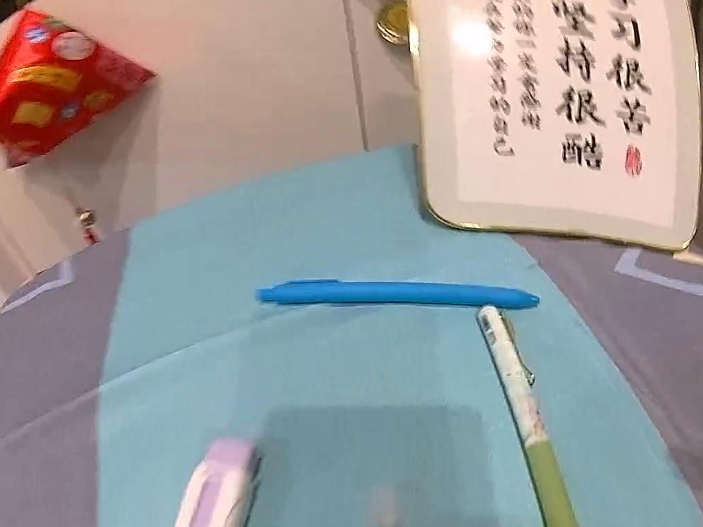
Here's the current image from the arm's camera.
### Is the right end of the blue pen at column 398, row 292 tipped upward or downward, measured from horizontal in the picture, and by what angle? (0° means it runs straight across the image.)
down by 2°

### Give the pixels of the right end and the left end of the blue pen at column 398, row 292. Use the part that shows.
column 538, row 302 and column 257, row 294

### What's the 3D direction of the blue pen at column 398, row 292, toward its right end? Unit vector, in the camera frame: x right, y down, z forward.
[0.99, 0.00, -0.16]

